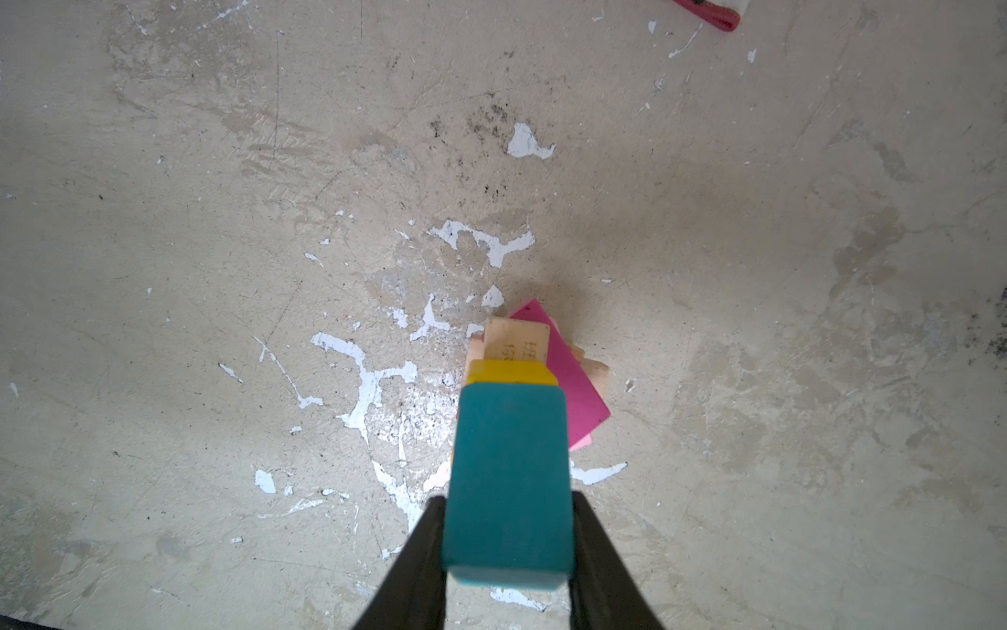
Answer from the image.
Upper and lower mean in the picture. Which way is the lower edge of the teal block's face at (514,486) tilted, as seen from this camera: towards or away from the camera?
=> towards
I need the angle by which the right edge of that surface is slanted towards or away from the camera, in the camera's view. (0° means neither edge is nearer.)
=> away by 2 degrees
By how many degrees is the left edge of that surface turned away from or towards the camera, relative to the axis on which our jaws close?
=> 0 degrees
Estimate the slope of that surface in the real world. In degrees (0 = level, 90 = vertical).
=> 42 degrees
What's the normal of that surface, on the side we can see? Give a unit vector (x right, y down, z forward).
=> (0.00, -0.61, -0.79)
